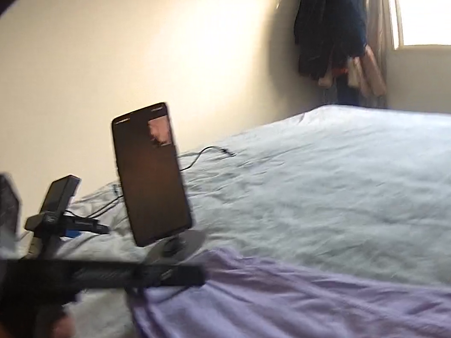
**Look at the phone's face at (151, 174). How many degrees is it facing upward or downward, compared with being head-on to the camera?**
16° upward.

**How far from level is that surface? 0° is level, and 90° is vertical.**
64°.

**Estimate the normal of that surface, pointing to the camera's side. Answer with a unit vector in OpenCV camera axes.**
x=0.06, y=-0.28, z=-0.96

